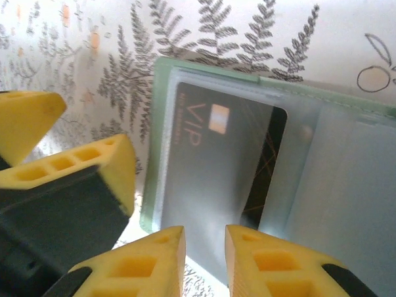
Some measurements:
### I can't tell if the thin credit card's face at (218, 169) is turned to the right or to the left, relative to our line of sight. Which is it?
to the left

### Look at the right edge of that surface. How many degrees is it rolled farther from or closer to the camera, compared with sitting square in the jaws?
43° closer to the camera

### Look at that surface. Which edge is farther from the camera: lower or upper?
the lower edge

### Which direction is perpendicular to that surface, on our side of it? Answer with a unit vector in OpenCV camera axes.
(-0.69, 0.13, -0.71)

